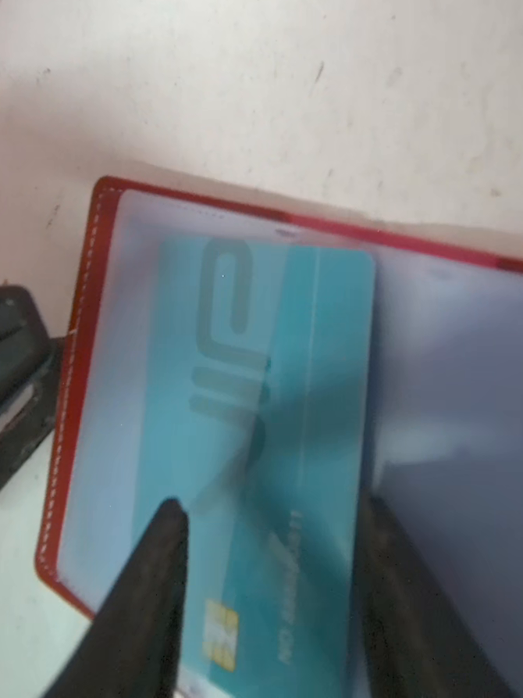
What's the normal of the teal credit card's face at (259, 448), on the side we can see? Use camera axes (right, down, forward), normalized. x=-0.57, y=0.07, z=-0.82
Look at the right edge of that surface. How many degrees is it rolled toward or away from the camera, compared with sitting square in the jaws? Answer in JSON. {"direction": "toward", "degrees": 35}
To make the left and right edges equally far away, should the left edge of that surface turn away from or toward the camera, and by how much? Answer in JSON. {"turn": "toward", "degrees": 36}
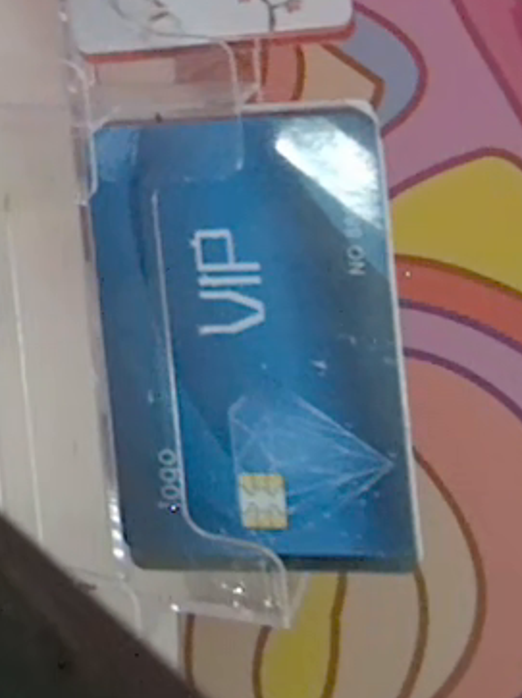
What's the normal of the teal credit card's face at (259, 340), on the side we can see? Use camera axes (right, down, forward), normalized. x=0.37, y=0.30, z=-0.88
